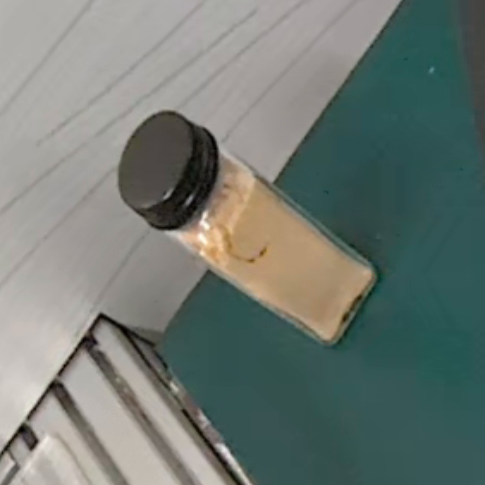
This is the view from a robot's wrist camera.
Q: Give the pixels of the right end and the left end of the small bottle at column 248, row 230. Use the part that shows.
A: column 354, row 316 and column 131, row 134
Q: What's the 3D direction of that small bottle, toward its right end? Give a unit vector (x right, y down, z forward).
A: x=0.72, y=0.52, z=0.45
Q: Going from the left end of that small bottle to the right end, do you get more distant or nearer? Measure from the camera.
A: More distant.
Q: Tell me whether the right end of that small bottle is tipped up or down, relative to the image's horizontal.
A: Down.
